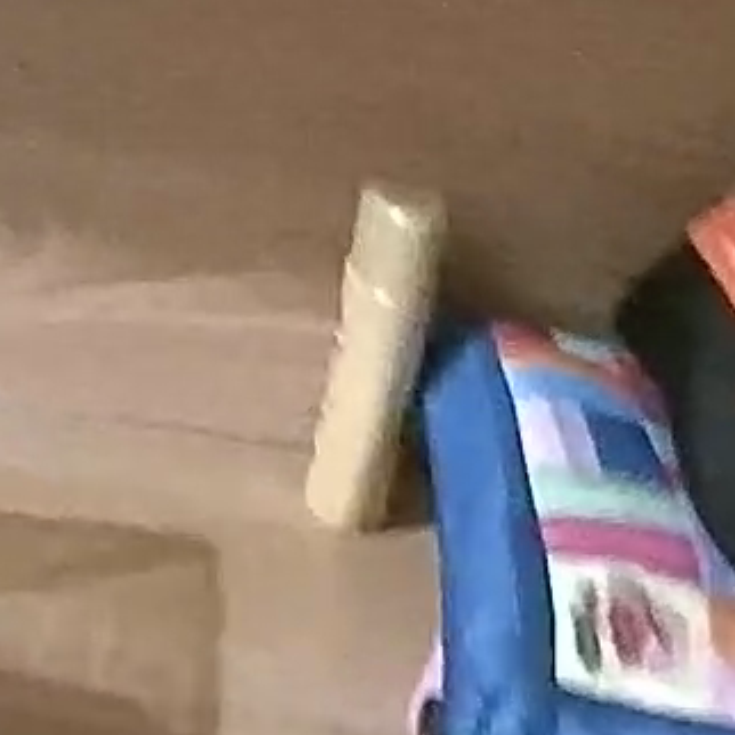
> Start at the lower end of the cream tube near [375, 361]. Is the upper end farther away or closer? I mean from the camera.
Closer
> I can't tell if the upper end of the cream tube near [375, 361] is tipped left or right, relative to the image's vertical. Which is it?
Right
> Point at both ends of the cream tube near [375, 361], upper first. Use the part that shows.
[406, 189] and [340, 533]
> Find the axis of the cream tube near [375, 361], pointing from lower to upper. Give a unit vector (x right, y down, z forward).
[0.18, -0.89, -0.42]
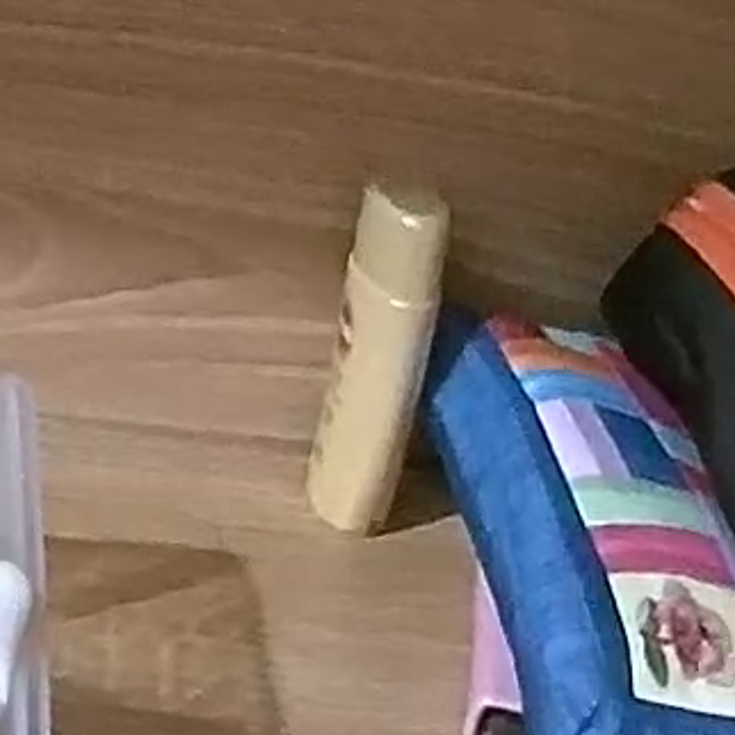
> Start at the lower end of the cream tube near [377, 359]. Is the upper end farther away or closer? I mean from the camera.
Closer
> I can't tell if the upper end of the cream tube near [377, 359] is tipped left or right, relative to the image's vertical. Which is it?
Right
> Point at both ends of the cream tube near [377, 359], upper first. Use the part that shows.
[408, 187] and [338, 529]
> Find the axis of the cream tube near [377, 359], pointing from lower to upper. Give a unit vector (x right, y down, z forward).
[0.20, -0.89, -0.41]
